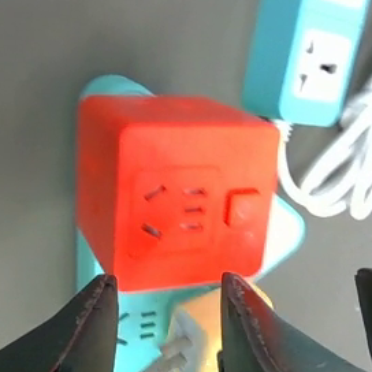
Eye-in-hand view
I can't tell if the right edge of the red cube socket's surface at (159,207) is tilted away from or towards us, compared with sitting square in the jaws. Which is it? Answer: away
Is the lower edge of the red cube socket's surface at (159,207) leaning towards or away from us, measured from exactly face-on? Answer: away
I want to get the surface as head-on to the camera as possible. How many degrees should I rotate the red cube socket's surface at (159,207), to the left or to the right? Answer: turn it 20° left
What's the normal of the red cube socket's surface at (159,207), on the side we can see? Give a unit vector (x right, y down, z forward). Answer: (0.37, 0.29, -0.88)
